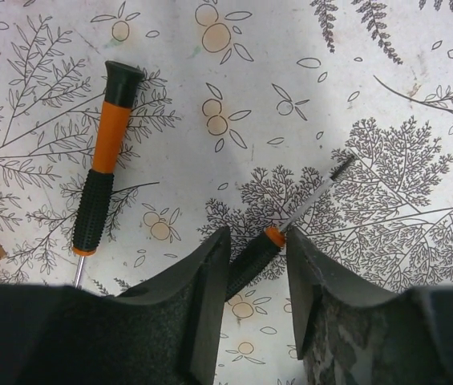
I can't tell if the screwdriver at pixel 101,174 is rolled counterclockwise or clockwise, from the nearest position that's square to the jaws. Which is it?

CW

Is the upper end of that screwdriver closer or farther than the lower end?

Closer

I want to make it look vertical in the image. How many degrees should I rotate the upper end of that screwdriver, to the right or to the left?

Turn it left by 13 degrees

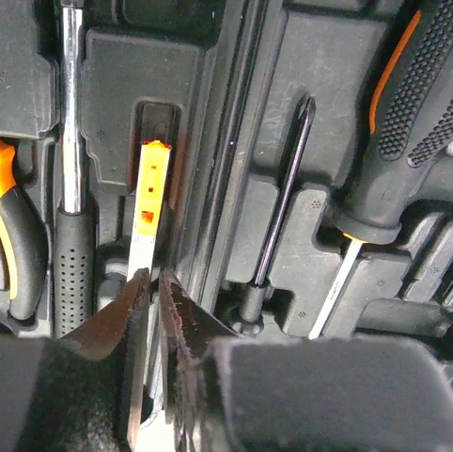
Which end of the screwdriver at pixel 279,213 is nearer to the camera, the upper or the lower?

Upper

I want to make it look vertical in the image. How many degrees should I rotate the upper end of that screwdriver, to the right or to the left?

Turn it left by 16 degrees

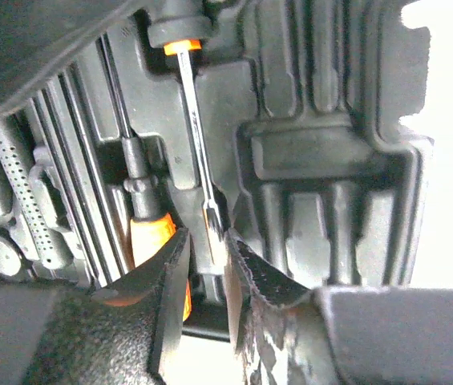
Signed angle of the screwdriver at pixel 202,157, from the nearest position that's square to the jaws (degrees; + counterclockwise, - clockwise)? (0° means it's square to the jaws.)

11

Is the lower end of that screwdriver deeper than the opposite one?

Yes

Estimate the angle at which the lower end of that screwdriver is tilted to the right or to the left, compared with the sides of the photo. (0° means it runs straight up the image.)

Right by 11 degrees

